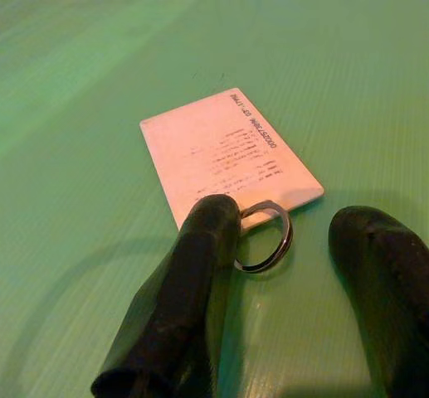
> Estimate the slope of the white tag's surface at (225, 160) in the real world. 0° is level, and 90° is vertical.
3 deg
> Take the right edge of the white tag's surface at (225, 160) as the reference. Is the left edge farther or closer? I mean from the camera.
farther
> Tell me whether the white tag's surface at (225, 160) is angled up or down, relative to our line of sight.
up
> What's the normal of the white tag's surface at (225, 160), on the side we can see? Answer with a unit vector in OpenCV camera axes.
x=-0.28, y=-0.59, z=-0.76
